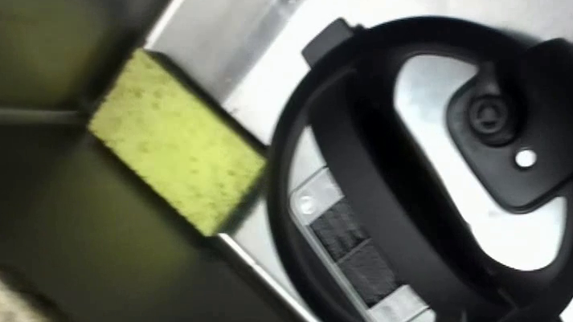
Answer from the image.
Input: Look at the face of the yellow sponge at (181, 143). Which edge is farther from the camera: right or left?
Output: the left edge
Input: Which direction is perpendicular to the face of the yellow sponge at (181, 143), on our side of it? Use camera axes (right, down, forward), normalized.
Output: x=-0.48, y=-0.01, z=-0.88
